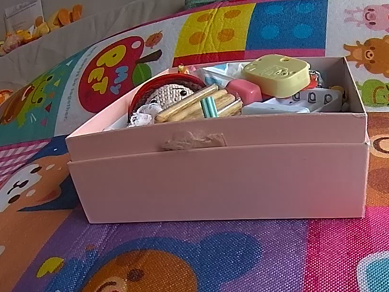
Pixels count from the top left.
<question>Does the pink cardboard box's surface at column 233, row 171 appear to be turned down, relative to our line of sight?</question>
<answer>Yes.</answer>
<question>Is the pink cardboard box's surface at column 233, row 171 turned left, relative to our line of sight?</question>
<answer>Yes.</answer>
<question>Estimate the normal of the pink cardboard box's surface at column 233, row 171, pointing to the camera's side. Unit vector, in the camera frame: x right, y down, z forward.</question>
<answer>x=-0.30, y=0.38, z=-0.88</answer>
